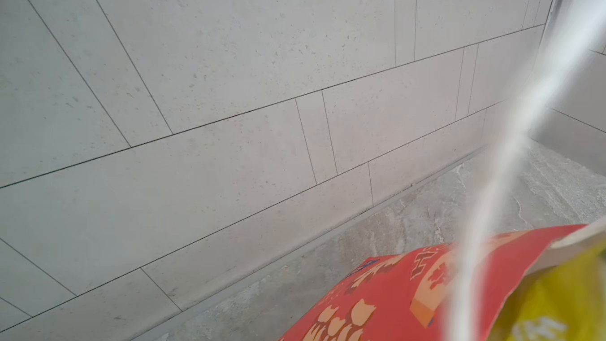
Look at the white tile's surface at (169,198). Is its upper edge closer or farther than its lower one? closer
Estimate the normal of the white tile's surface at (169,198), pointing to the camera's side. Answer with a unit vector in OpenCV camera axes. x=0.41, y=0.36, z=-0.84
